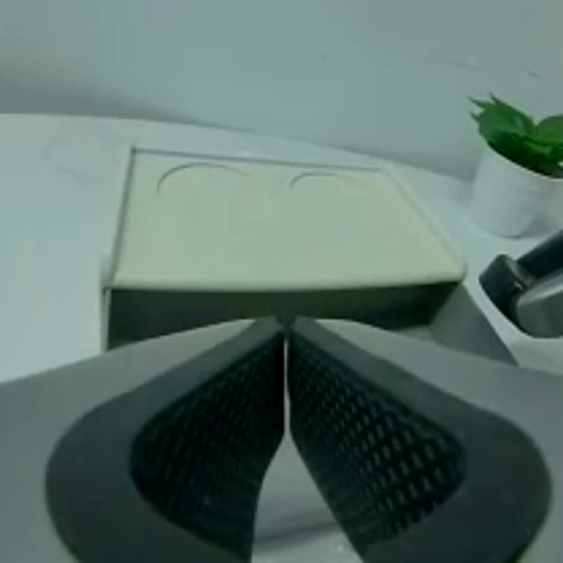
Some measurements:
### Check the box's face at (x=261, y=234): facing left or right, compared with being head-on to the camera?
right

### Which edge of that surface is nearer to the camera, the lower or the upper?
lower

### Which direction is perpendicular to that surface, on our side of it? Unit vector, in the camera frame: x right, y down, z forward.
(0.23, -0.67, -0.70)

